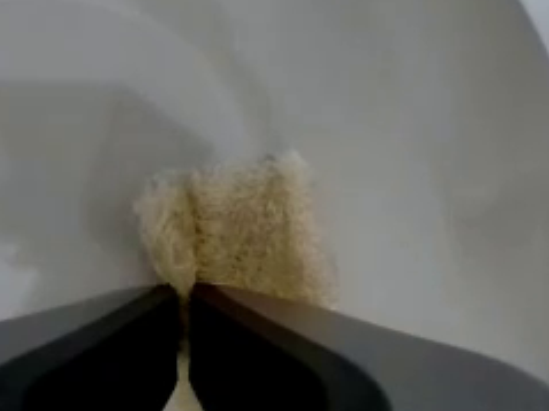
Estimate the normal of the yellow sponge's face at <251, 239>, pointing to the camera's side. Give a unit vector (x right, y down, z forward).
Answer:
(0.28, -0.02, -0.96)
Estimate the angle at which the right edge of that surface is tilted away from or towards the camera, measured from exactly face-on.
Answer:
12° away
